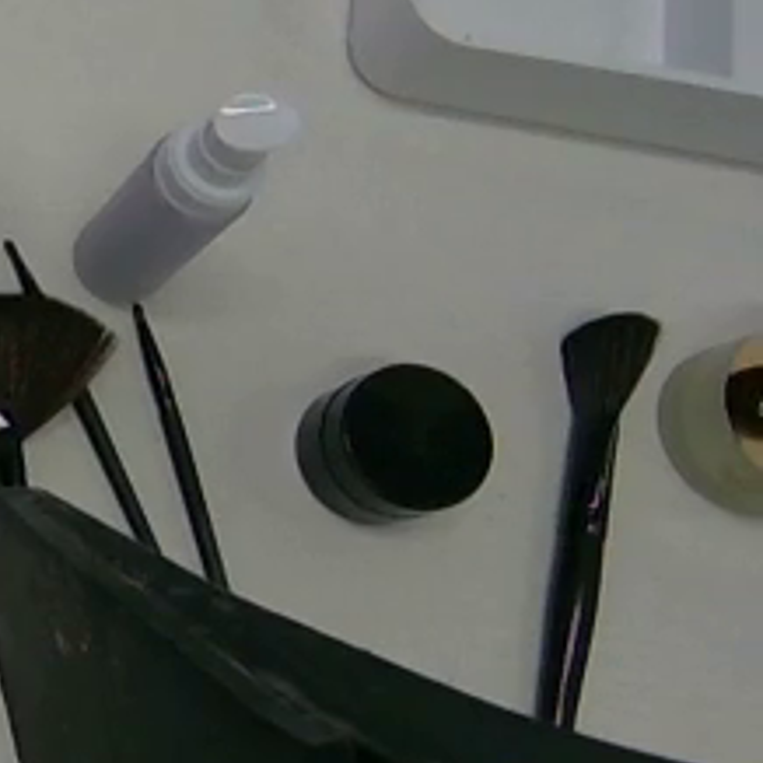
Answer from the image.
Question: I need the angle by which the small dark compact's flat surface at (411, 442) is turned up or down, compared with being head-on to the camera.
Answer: 12° up.

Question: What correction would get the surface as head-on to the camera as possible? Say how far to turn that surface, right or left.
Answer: Turn it 27° left.

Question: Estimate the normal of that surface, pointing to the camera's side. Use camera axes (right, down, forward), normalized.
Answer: [0.43, -0.23, -0.87]

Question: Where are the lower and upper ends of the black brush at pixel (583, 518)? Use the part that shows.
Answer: (555, 726) and (611, 311)

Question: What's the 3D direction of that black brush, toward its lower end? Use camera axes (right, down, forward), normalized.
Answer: [-0.14, 0.96, -0.26]

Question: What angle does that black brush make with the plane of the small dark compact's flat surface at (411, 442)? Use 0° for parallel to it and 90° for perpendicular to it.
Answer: 3°.

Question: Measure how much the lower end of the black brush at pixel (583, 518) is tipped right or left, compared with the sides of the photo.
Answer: 8° left.

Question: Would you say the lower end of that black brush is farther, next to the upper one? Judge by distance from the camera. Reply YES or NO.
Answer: NO

